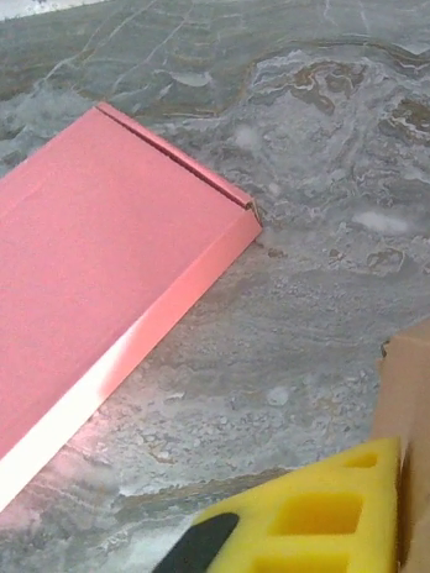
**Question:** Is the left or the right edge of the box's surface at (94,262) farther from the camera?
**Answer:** The left edge.

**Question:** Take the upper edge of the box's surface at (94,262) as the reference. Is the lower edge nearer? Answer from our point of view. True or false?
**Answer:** True.

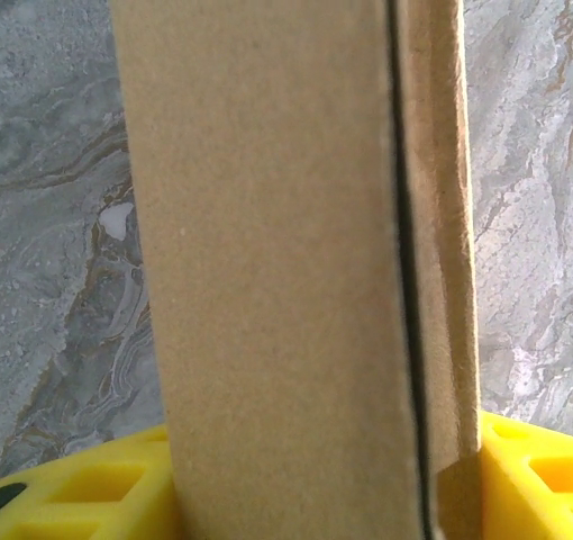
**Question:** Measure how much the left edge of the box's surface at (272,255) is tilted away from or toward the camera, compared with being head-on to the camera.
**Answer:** Away from the camera by 19 degrees.

